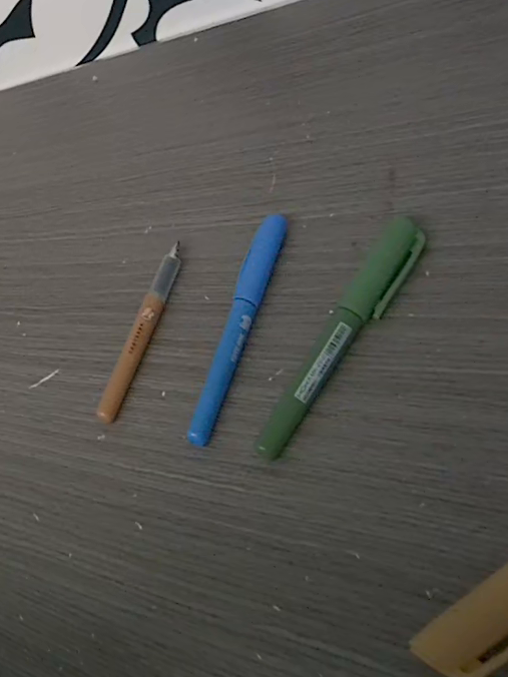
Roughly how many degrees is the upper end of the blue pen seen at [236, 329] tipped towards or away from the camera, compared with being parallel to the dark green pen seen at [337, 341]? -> Away by 8°
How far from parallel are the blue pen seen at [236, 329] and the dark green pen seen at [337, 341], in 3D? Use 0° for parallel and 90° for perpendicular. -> 15°
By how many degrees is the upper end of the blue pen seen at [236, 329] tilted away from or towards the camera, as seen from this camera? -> Away by 26°
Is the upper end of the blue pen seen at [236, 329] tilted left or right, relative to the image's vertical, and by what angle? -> Right by 19°
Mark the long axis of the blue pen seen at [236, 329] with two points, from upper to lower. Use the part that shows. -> [277, 214] and [196, 445]
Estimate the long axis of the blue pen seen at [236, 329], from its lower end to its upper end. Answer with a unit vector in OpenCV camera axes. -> x=0.32, y=-0.85, z=0.42
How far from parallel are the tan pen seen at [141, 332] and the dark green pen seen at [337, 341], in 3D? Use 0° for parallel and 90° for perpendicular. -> 15°
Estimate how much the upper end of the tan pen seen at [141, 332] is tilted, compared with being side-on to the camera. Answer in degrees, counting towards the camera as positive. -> -24
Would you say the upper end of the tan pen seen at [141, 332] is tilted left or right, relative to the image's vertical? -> Right
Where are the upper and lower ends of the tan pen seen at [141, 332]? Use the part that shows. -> [179, 245] and [102, 420]
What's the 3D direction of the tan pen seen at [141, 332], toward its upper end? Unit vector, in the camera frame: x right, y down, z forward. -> x=0.33, y=-0.83, z=0.44
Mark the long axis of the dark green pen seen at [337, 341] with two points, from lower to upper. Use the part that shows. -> [261, 454] and [418, 222]
